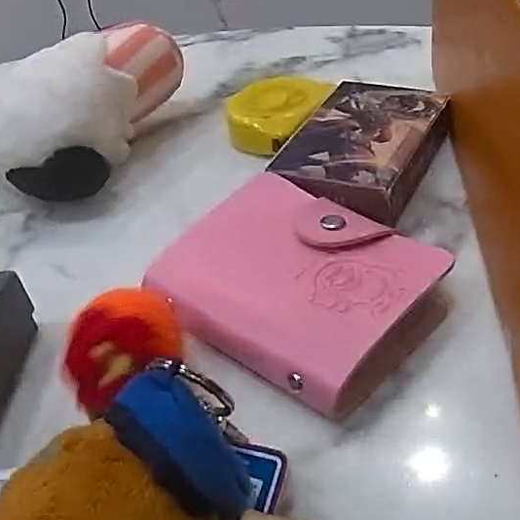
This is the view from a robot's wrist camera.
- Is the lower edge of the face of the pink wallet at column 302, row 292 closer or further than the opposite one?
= closer
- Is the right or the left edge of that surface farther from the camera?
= left
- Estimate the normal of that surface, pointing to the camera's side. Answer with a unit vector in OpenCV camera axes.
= [-0.21, -0.72, -0.66]
